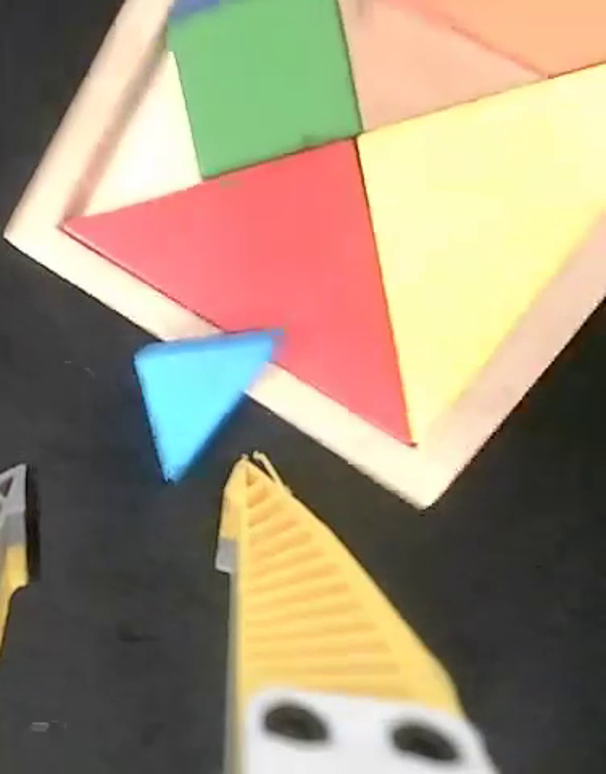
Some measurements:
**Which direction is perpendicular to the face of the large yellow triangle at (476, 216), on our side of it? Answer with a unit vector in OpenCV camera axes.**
(0.00, 0.17, -0.99)

